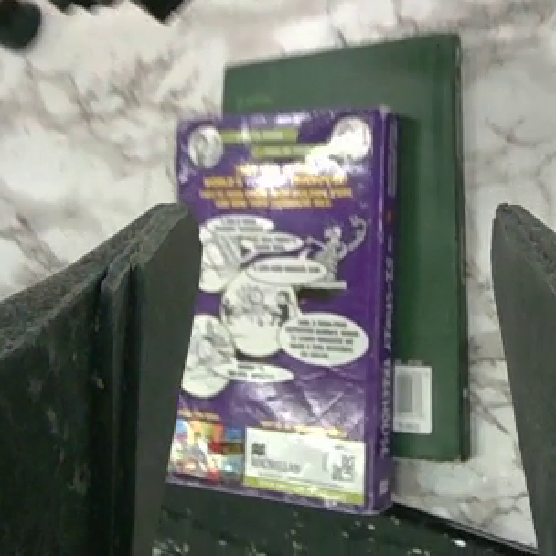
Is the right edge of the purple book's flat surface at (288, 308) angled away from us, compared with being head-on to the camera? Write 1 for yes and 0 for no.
0

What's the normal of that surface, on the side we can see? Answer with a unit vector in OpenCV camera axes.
[-0.52, -0.02, -0.85]

